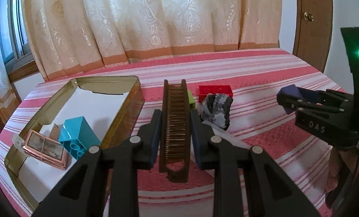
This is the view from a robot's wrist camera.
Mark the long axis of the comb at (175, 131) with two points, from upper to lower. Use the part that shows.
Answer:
(176, 79) and (175, 182)
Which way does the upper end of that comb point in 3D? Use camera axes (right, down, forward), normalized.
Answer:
[-0.01, -0.86, 0.52]
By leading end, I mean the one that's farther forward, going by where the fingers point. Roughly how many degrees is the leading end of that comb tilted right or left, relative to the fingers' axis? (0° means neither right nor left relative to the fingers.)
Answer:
right by 1°
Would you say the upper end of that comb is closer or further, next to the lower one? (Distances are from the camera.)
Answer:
further
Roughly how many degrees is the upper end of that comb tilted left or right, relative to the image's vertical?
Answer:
right by 1°
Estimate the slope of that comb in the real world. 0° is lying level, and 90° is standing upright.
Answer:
16°
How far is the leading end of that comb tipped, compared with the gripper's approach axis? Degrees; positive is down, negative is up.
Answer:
-31
